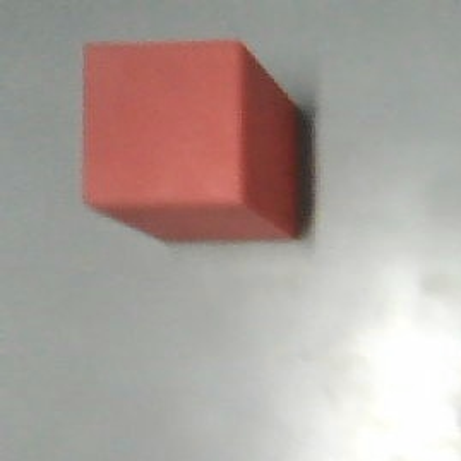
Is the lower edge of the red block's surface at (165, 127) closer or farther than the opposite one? closer
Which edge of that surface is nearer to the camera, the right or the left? right
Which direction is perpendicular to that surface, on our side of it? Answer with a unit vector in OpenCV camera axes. [-0.38, -0.26, -0.89]
